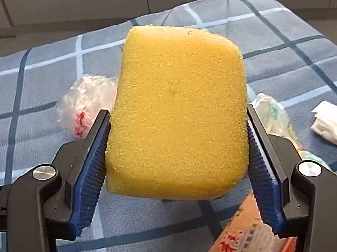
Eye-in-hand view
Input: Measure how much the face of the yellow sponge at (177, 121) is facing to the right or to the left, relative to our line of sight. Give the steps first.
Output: Normal (right, down, forward): x=0.03, y=-0.31, z=-0.95
Result: 3 degrees right
